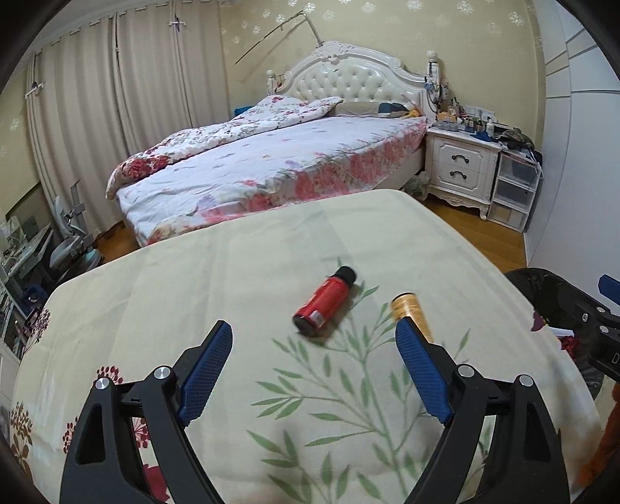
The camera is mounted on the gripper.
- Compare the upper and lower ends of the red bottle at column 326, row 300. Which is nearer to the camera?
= Lower
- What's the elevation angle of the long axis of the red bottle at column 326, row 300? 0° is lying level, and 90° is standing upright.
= 1°
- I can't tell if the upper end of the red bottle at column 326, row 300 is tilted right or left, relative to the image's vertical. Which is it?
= Right
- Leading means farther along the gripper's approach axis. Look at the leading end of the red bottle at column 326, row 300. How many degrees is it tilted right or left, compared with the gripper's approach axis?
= 37° right
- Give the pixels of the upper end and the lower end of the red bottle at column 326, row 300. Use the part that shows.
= column 351, row 268 and column 300, row 332
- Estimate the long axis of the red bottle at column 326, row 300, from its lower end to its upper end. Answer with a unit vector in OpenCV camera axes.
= x=0.56, y=-0.54, z=0.63
